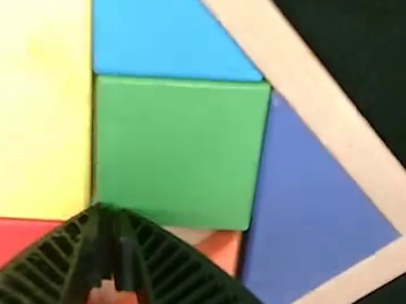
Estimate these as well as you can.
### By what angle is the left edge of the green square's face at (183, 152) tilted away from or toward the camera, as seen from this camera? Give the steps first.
Normal (right, down, forward): [0.09, 0.45, -0.89]
Result: 4 deg toward.

